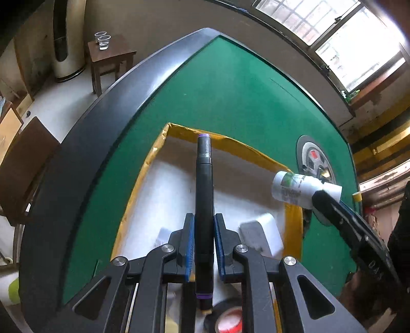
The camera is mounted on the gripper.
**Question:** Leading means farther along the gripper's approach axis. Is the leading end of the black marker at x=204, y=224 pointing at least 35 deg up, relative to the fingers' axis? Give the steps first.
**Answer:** Ends: upper x=203, y=133; lower x=204, y=313
Axis, lower to upper (right, down, forward): x=-0.01, y=-0.90, z=0.44
Fingers: x=-0.03, y=-0.20, z=0.98
Result: Yes.

